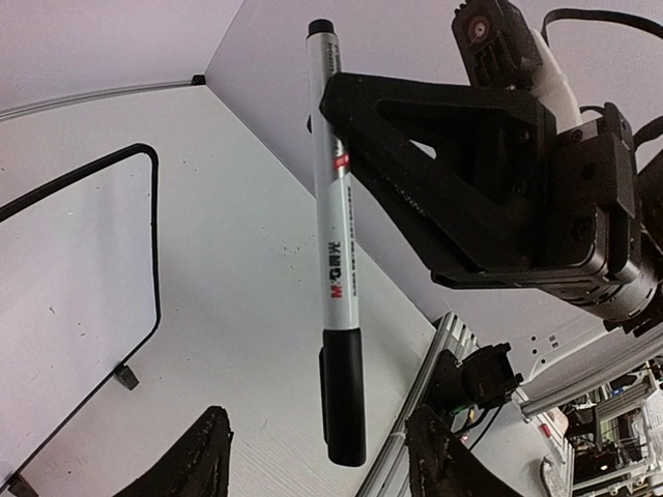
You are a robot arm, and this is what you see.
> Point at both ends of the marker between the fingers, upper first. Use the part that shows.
(x=318, y=20) and (x=349, y=466)
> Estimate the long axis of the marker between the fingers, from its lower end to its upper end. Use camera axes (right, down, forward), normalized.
[-0.07, -0.99, 0.10]
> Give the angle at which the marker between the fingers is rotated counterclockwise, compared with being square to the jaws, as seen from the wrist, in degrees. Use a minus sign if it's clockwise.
4
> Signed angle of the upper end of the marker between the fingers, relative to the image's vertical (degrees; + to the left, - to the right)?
4
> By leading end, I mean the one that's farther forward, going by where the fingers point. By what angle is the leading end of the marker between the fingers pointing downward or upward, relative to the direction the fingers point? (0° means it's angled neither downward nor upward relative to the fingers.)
58° up
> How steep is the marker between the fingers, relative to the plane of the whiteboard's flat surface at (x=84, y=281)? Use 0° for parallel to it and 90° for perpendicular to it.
31°
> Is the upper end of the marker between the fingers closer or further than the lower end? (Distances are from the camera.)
Further
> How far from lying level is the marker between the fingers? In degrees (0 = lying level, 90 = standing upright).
28°
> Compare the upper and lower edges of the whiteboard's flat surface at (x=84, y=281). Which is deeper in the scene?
Lower
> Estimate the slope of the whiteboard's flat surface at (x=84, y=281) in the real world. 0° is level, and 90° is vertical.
72°
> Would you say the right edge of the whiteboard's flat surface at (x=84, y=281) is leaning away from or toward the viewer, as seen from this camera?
Away
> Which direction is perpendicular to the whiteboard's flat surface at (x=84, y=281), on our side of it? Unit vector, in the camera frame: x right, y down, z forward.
[0.88, 0.45, -0.12]
